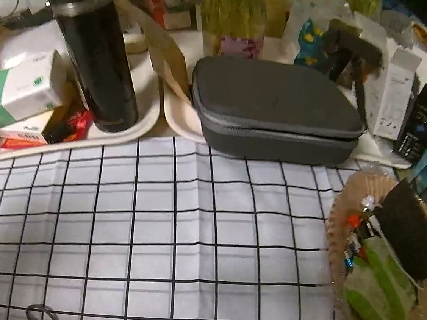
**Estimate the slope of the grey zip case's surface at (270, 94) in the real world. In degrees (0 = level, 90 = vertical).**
5°

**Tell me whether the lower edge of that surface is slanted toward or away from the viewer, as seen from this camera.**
Toward

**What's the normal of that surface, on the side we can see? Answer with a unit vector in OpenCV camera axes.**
[0.03, -0.65, -0.76]

